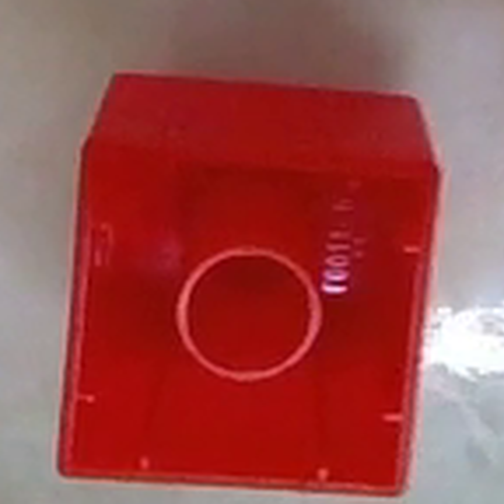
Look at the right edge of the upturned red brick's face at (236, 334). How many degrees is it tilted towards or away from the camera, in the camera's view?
away from the camera by 1°
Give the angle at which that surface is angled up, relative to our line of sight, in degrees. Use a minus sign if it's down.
-26
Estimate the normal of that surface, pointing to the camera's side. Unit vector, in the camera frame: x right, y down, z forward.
[0.03, 0.39, -0.92]
